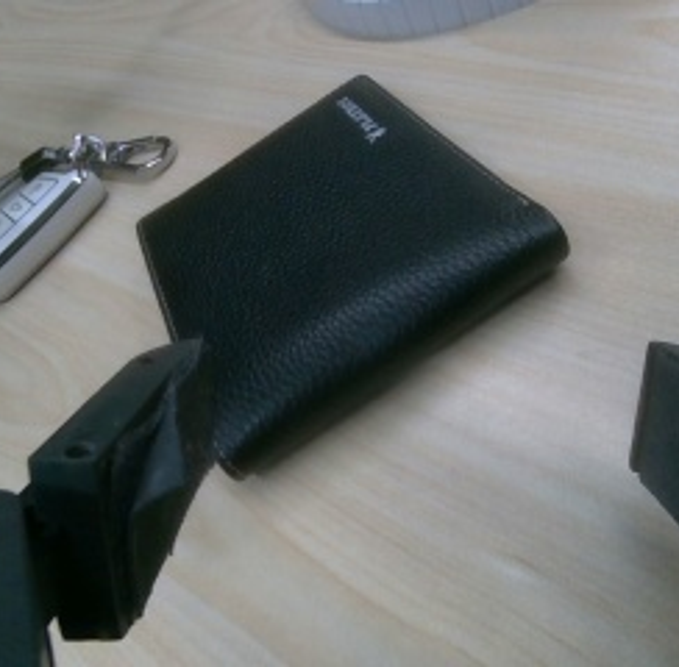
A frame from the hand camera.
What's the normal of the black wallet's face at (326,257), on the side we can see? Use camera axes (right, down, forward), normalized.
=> [-0.39, -0.52, -0.76]
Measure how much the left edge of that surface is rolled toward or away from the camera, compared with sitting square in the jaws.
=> 21 degrees away from the camera
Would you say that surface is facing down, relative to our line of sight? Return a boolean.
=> false
